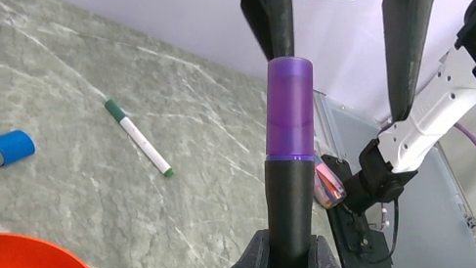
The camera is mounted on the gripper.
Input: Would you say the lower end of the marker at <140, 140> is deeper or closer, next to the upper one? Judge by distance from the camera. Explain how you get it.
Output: Ends: lower <171, 176>; upper <106, 100>
Axis, upper to lower (right, down, forward): x=0.63, y=0.74, z=-0.24
Result: closer
